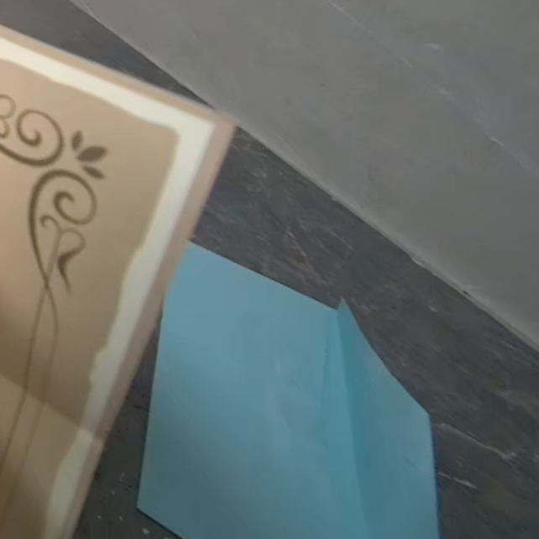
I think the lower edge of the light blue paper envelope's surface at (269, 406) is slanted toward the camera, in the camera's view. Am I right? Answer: yep
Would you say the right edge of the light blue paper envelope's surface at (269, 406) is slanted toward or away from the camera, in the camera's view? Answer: away
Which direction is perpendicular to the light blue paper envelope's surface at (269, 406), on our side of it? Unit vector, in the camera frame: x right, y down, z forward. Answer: (0.46, -0.62, -0.63)
